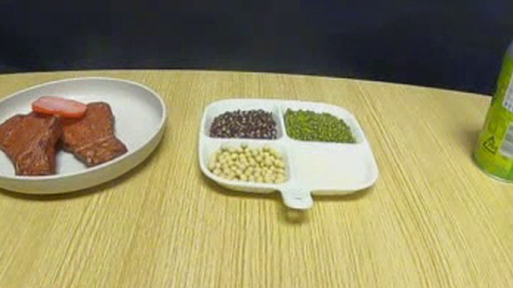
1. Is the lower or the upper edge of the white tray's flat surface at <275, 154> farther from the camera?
The upper edge
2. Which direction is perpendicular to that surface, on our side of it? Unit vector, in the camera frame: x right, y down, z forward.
(0.06, -0.82, -0.56)
